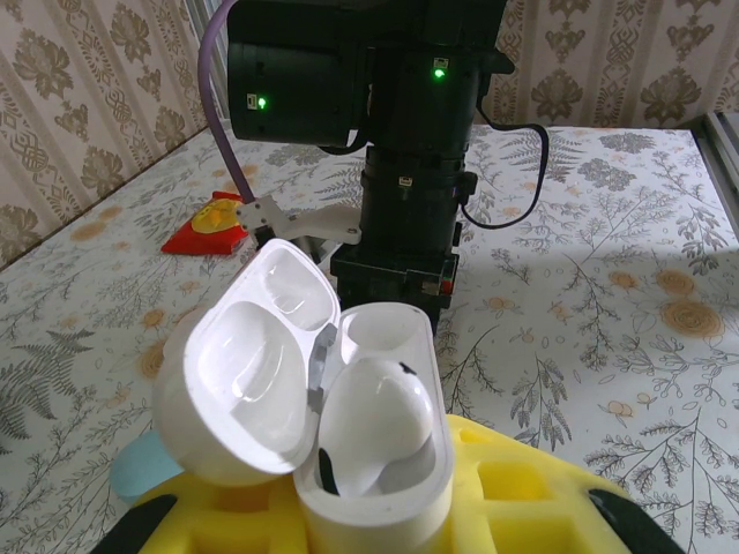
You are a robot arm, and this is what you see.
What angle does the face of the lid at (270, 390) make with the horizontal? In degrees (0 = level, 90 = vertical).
46 deg

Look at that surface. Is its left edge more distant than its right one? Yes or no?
no

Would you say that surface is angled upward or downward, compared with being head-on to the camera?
upward

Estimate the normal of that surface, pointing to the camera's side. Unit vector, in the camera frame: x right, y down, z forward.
x=0.62, y=-0.68, z=-0.39

